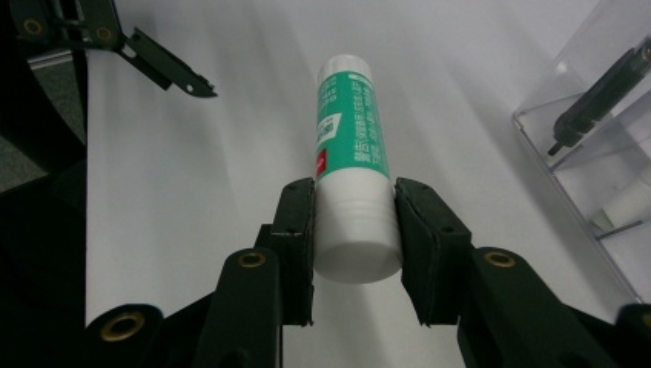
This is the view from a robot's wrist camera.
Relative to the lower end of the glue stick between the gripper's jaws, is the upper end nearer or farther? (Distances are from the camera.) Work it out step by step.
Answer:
Ends: upper (340, 55); lower (361, 283)
Axis, lower to upper (right, down, forward): (-0.02, -0.78, 0.63)
Result: farther
